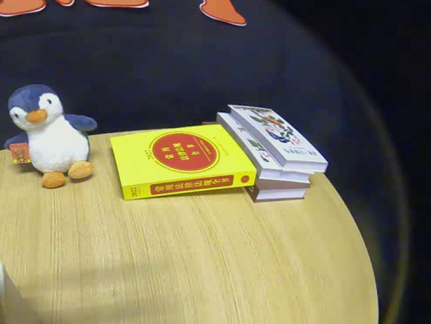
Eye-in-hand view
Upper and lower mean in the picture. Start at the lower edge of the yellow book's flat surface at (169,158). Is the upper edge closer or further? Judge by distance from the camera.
further

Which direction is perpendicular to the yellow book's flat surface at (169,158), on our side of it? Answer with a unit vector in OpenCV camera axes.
(0.10, -0.78, -0.62)

